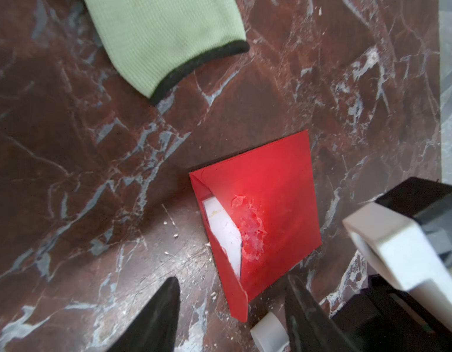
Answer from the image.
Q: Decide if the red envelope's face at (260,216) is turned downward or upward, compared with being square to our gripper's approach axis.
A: up
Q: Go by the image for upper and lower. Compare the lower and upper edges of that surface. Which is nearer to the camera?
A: upper
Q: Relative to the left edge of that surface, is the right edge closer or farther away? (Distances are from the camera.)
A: farther away
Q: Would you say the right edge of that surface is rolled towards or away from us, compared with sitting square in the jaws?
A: away
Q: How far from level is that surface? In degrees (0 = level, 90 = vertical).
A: 3°
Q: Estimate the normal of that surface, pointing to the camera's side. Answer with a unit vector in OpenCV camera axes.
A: x=0.49, y=0.09, z=-0.87
